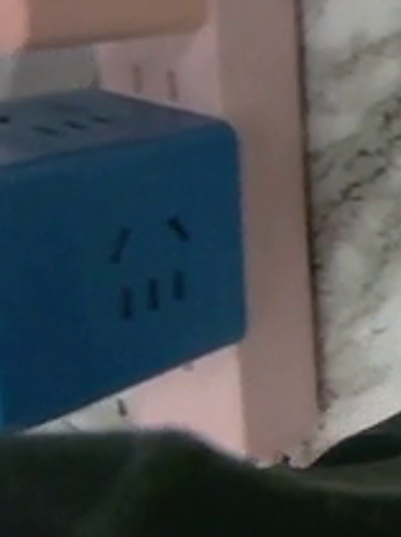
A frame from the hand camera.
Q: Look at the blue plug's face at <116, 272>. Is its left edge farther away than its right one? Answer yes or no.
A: no
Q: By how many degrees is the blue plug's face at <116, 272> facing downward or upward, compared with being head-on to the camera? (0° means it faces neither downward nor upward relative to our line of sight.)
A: down by 16°
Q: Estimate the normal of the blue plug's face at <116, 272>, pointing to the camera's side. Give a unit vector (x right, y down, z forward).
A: [0.61, 0.23, -0.76]
